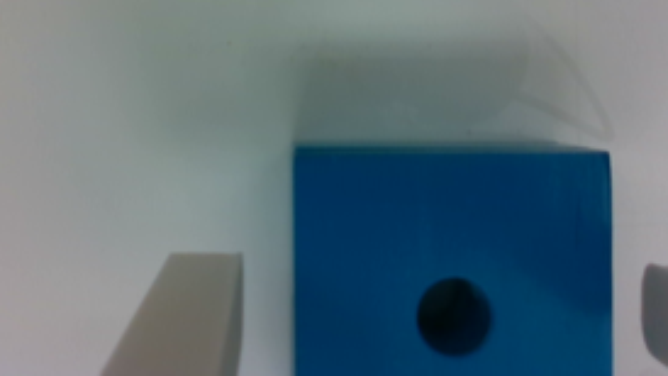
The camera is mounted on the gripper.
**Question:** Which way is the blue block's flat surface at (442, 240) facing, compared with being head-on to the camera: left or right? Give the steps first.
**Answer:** Normal (right, down, forward): (0.08, 0.14, -0.99)
Result: Right

